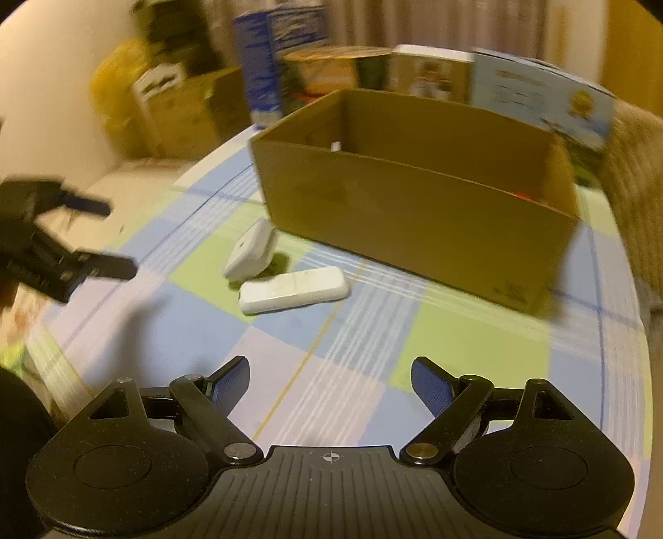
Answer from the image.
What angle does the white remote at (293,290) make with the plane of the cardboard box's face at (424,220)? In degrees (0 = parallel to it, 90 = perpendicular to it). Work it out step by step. Ends: right (347,278); left (238,302)
Axis, left to right (right, down, forward): (0.97, -0.21, 0.09)
Other normal: (-0.48, 0.69, -0.54)
Result: 41°
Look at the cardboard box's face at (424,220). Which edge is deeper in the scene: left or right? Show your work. Normal (right, down, forward): (-0.48, 0.69, -0.54)
Result: The left edge
